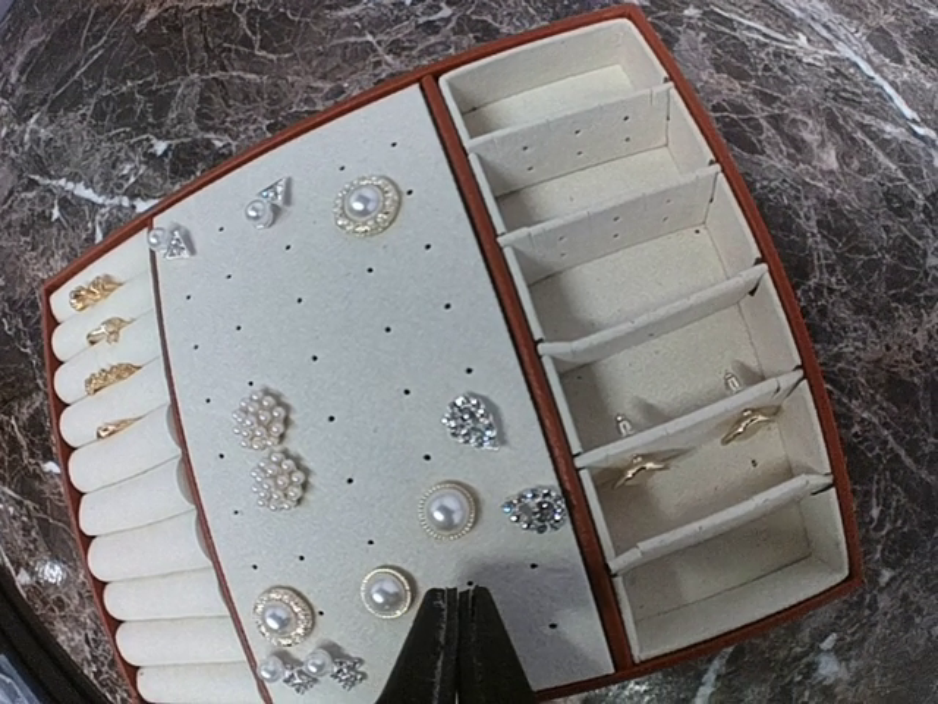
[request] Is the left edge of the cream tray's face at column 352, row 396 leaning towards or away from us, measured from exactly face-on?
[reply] away
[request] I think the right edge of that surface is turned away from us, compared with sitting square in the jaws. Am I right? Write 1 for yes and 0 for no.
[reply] 0
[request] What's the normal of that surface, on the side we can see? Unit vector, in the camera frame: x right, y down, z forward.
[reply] (-0.20, -0.12, -0.97)
